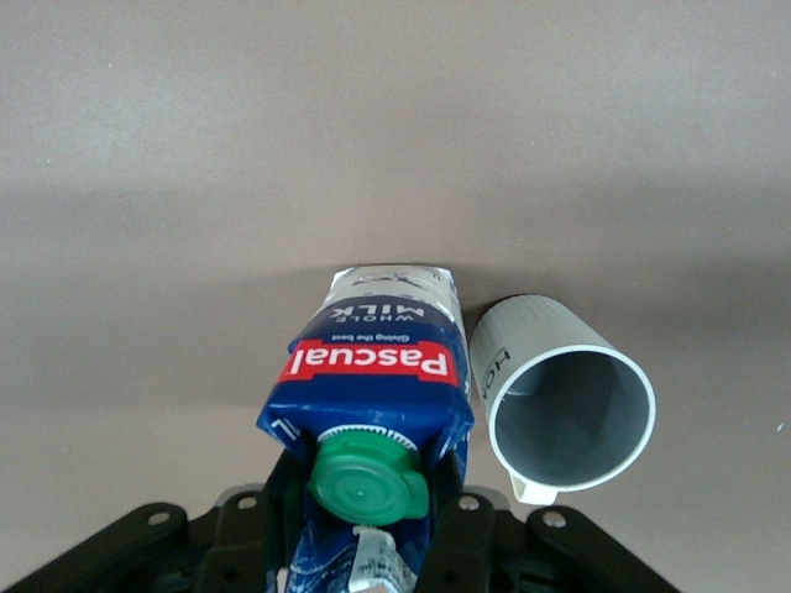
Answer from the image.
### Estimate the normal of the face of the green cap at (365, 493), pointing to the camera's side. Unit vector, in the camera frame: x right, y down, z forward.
[-0.14, 0.41, -0.90]

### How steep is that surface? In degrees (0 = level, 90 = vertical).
11 degrees

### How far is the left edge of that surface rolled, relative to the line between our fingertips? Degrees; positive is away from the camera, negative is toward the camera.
8

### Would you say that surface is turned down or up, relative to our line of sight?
down

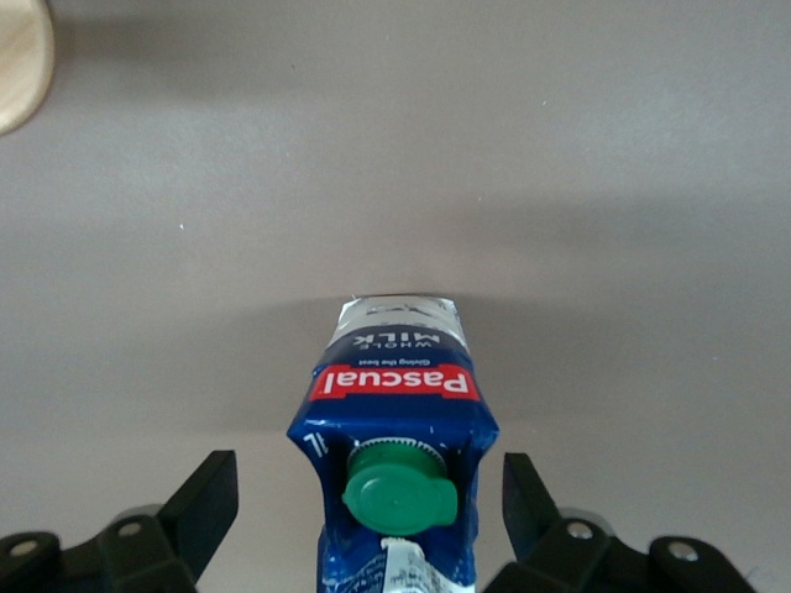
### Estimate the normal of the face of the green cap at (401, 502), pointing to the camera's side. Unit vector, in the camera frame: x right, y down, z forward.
[-0.05, 0.30, -0.95]

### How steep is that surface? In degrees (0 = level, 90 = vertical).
6 degrees

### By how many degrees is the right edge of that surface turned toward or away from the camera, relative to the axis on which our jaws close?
3 degrees toward the camera

